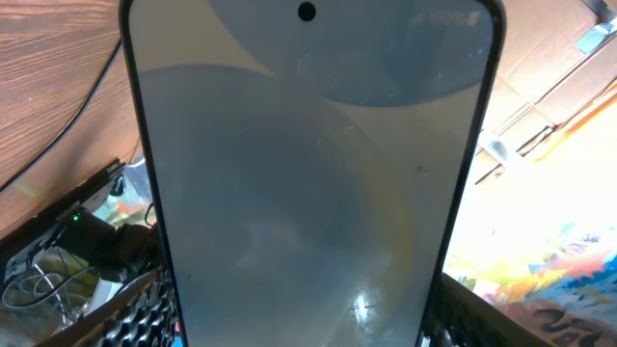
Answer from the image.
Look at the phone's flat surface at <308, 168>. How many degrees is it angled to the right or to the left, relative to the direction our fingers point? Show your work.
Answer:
Normal (right, down, forward): x=-0.05, y=0.37, z=-0.93
Fingers: x=0.01, y=-0.44, z=0.90
Result: left by 2 degrees
